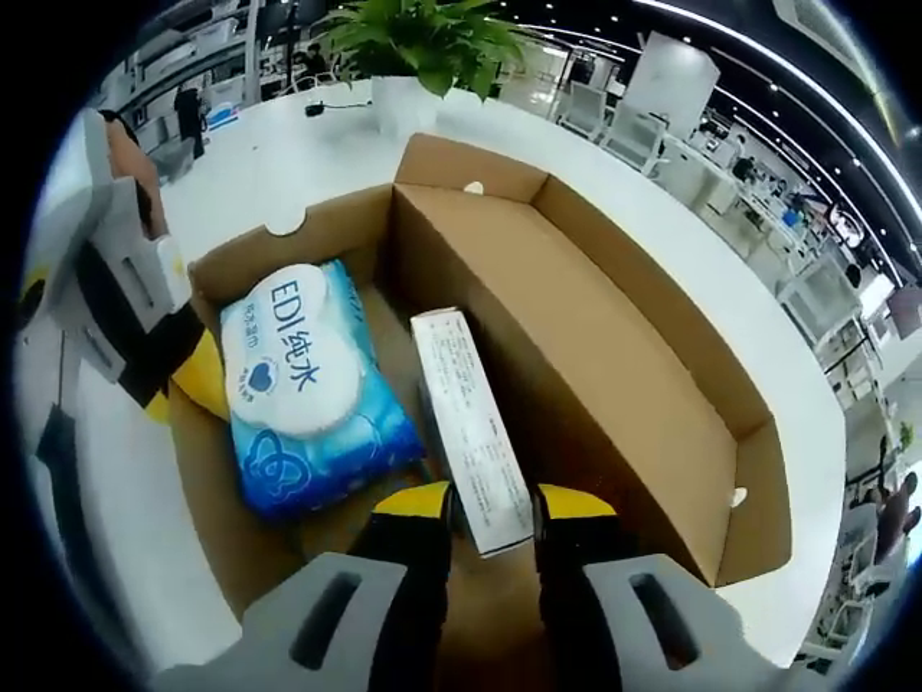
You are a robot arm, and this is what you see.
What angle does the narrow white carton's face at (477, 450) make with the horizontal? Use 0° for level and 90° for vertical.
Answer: 3 degrees.
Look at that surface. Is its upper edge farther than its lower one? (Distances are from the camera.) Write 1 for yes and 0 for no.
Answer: 1
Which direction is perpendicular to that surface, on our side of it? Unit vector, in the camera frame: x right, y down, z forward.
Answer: x=0.08, y=-0.56, z=-0.82
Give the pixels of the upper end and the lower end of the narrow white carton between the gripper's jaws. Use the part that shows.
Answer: (436, 309) and (513, 548)
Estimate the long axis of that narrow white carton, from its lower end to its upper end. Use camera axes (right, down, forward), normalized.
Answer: x=-0.27, y=-0.82, z=0.51
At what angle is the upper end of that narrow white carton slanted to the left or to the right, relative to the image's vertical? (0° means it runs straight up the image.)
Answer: 18 degrees left.
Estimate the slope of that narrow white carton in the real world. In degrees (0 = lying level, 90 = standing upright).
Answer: 0 degrees.
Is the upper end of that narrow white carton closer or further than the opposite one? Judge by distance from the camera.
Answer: Further.
